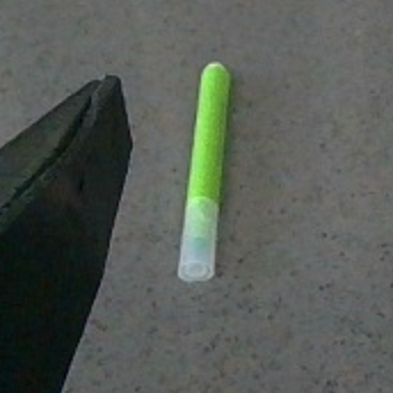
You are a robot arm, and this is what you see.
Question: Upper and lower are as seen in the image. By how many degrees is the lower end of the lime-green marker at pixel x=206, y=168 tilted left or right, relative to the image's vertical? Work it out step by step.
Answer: Ends: lower x=195, y=280; upper x=216, y=62
Result: Left by 5 deg

